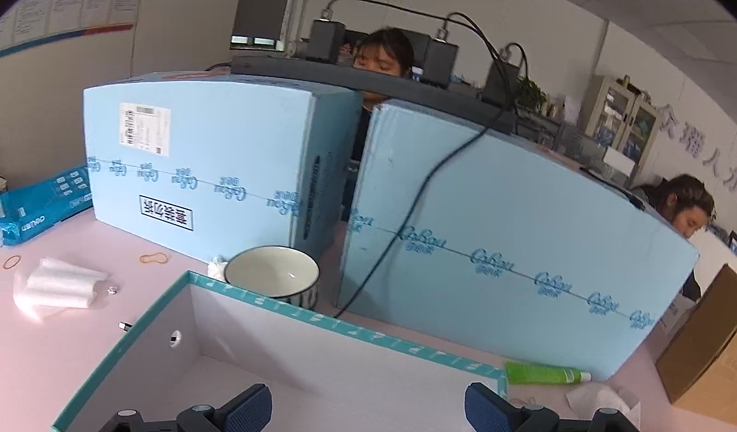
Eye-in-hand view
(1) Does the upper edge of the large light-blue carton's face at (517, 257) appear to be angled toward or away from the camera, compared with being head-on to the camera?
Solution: toward
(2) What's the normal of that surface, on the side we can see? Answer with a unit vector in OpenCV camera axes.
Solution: x=-0.18, y=0.37, z=-0.91
